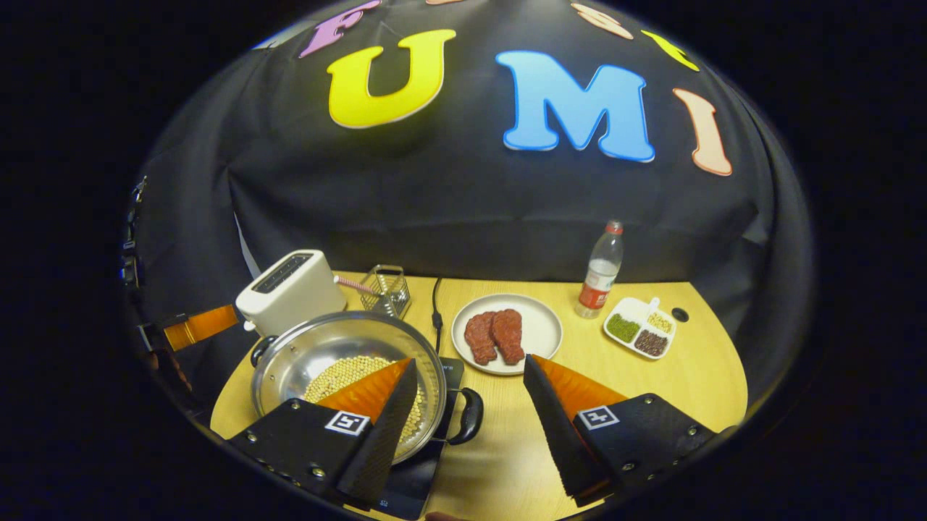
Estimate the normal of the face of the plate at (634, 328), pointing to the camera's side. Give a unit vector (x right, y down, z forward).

(-0.14, -0.86, -0.49)

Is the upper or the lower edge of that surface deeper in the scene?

Upper

